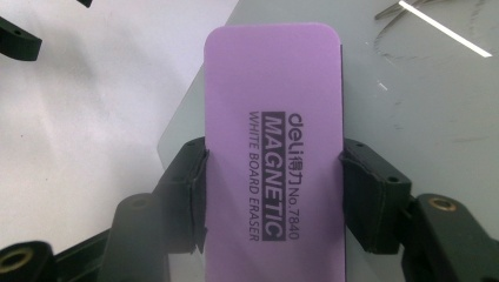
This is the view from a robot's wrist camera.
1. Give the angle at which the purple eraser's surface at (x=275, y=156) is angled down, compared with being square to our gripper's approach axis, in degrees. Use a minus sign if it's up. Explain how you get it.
Normal (right, down, forward): (-0.11, -0.02, -0.99)
Fingers: (-0.01, -0.30, 0.96)
Result: -18
